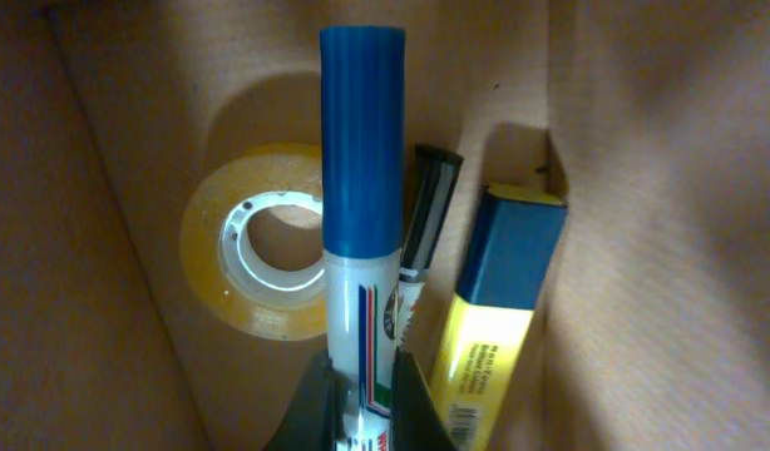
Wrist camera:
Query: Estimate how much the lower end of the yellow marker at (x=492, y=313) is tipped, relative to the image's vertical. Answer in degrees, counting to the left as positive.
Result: 16
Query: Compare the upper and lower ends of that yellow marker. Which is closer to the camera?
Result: Upper.
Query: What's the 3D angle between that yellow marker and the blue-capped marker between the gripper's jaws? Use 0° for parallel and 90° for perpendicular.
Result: 12°.
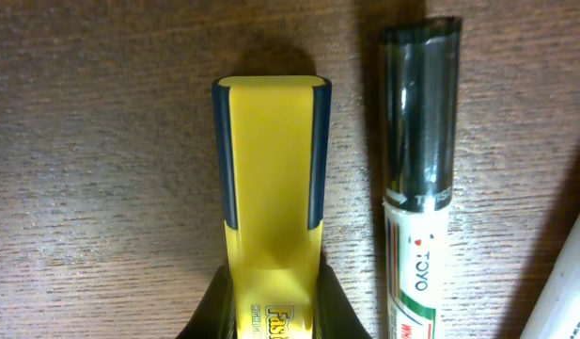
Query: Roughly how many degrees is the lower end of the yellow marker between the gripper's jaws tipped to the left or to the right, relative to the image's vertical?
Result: Right by 3°.
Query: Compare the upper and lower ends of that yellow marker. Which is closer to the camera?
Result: Upper.
